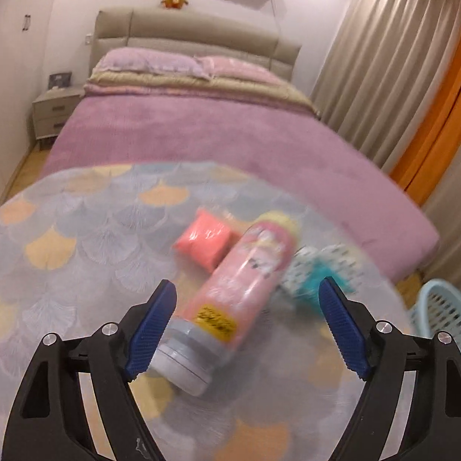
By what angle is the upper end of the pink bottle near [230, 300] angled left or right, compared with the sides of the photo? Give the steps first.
Ends: upper [286, 215]; lower [171, 382]
Result: 35° right.
